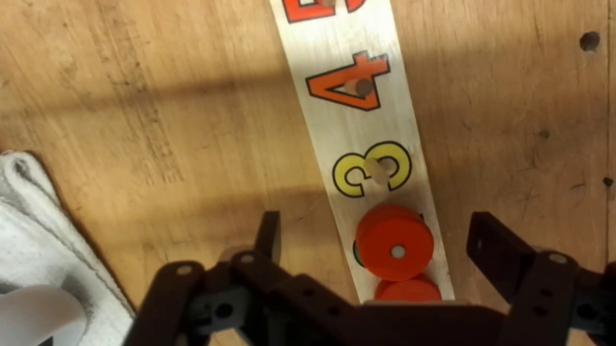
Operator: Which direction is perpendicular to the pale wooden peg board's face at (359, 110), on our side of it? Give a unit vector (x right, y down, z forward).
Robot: x=-0.02, y=0.26, z=-0.97
